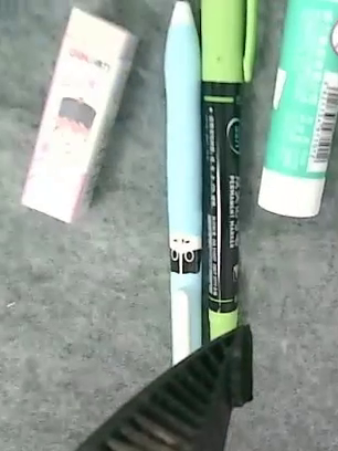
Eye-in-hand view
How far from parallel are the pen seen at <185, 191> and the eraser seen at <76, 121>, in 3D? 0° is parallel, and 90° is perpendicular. 20 degrees.
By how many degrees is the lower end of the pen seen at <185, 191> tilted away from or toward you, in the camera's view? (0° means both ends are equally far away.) Away by 14 degrees.
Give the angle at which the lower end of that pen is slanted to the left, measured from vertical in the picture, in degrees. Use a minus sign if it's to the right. -1
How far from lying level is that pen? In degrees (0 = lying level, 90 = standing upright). 1 degree.
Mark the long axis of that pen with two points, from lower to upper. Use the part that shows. <187, 362> and <182, 1>
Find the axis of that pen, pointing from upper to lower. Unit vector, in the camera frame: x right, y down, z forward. [0.02, 0.96, 0.28]
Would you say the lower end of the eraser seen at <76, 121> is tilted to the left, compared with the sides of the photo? Yep.
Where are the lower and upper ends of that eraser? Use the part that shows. <49, 218> and <105, 20>
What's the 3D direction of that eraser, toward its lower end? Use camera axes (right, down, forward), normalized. [-0.32, 0.92, 0.25]
